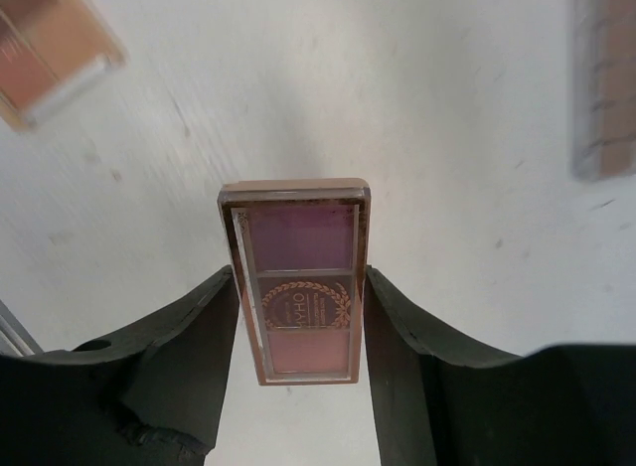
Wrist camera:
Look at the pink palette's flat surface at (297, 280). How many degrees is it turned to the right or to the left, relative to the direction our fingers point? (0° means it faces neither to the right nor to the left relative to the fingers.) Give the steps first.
Normal (right, down, forward): x=0.00, y=0.58, z=-0.81
Fingers: x=0.01, y=-0.77, z=0.63
Result: 1° to the right.

